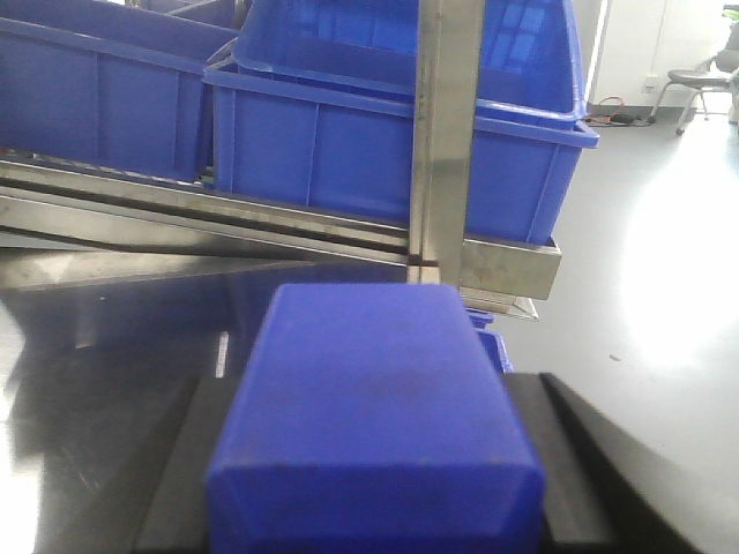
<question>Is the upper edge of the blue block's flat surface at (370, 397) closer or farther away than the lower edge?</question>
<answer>farther away</answer>
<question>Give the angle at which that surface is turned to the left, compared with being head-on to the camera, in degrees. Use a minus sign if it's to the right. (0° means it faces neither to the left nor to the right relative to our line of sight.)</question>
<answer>2</answer>
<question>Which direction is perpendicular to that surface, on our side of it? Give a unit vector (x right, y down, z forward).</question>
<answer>x=-0.02, y=-0.91, z=-0.42</answer>
